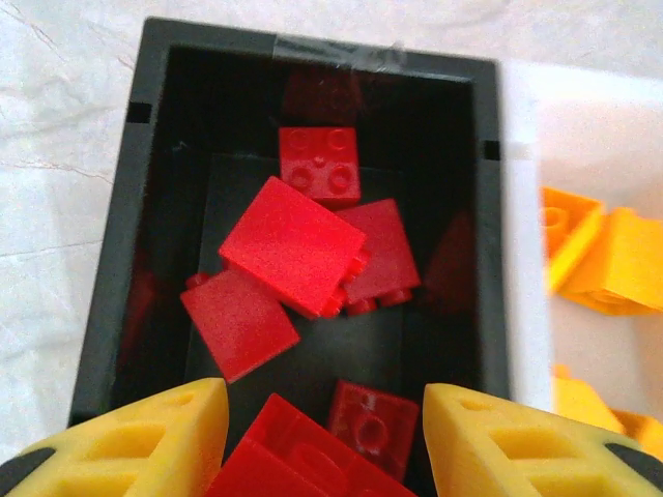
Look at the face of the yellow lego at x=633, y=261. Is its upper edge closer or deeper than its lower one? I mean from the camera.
Deeper
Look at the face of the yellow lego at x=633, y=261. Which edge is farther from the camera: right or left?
Right
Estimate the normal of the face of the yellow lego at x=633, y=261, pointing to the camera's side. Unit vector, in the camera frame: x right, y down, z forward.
(0.12, -0.21, -0.97)
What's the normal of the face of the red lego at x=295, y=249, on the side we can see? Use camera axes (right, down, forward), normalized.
(0.11, -0.24, -0.96)
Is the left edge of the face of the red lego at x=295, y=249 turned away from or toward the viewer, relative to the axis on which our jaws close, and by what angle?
Toward by 6 degrees
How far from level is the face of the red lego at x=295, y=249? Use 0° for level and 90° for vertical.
1 degree
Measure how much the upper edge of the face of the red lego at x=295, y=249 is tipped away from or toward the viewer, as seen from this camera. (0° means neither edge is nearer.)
Away by 14 degrees
